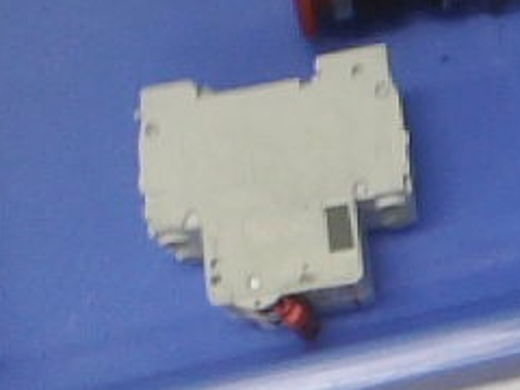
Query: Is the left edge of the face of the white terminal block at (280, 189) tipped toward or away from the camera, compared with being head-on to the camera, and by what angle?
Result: away from the camera by 11 degrees
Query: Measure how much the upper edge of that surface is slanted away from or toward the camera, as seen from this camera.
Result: away from the camera by 18 degrees
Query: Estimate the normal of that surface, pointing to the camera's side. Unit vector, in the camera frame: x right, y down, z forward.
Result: [-0.21, -0.29, -0.93]
